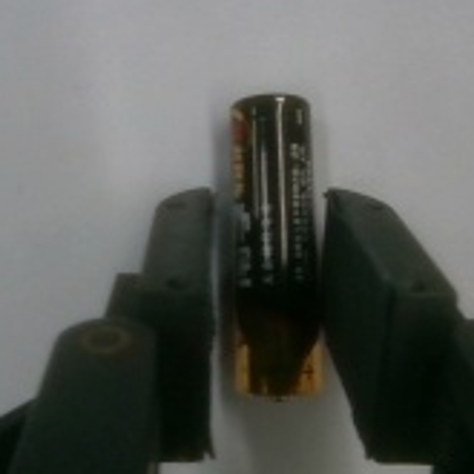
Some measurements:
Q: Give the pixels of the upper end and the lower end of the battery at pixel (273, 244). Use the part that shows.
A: (269, 95) and (276, 397)
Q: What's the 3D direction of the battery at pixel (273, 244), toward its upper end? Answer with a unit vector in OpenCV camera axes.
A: [-0.01, -1.00, 0.04]
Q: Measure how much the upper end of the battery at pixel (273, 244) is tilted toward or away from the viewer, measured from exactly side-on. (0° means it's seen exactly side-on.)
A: away by 2°
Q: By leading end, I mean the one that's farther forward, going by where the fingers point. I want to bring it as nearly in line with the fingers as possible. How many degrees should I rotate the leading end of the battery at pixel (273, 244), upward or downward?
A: turn it down by 66°
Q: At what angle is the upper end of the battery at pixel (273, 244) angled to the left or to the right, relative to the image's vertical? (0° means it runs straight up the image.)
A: left by 1°
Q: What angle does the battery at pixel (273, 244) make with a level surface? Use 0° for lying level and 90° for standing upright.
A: 3°
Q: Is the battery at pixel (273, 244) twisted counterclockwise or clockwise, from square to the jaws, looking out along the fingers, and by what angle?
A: CCW by 1°
